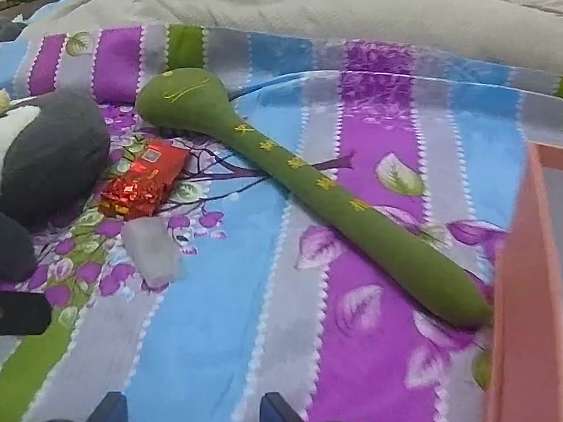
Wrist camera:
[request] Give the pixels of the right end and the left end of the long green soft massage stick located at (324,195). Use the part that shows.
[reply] (485,330) and (150,75)
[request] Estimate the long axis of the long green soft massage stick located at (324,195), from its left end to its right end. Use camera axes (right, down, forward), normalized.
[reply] x=0.59, y=0.50, z=-0.63
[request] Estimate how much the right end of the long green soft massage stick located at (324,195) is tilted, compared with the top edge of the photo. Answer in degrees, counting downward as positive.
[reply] 37
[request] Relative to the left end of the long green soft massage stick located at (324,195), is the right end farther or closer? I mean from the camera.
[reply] closer
